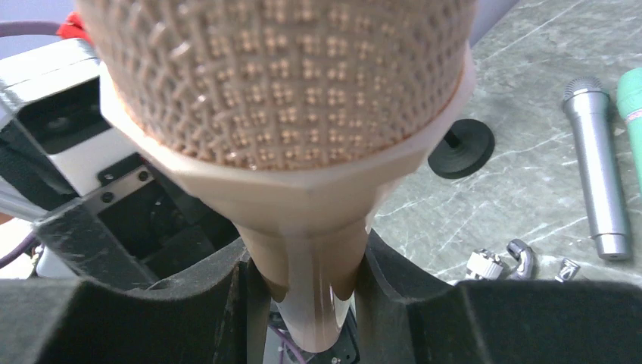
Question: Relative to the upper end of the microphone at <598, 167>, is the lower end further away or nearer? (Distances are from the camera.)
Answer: Nearer.

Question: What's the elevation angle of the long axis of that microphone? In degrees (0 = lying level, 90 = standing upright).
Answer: 5 degrees.

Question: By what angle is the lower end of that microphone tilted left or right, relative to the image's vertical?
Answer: Right by 12 degrees.

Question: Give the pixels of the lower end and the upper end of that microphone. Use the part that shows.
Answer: <618, 260> and <580, 77>

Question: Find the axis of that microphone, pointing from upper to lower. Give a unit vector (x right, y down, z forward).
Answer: x=-0.17, y=0.90, z=-0.41

